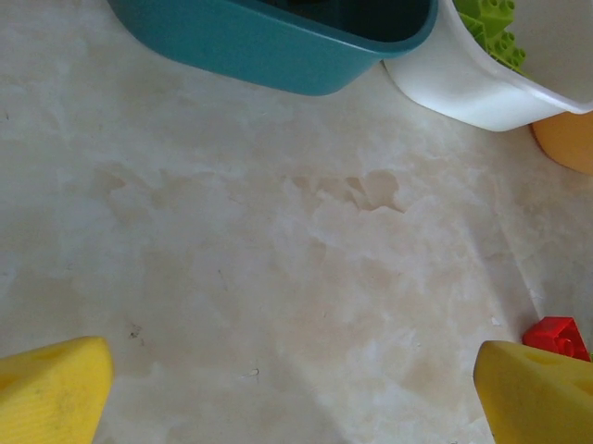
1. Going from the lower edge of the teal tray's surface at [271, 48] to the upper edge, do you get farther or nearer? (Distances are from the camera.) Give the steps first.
Normal (right, down, forward): [-0.07, 1.00, -0.04]
Result: nearer
